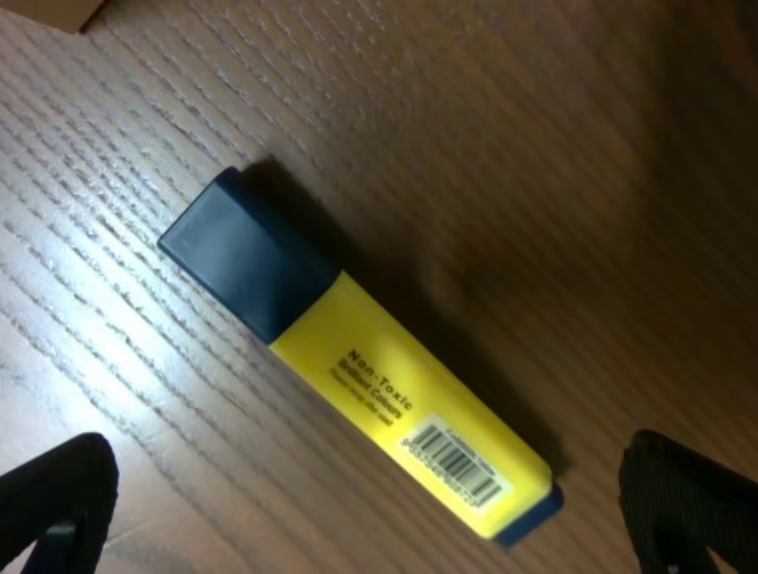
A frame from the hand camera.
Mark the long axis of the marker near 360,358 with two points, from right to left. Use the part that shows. 540,529 and 194,200
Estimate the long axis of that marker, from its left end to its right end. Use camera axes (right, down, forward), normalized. (0.69, 0.69, 0.22)
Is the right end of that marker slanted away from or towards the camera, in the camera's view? Away.
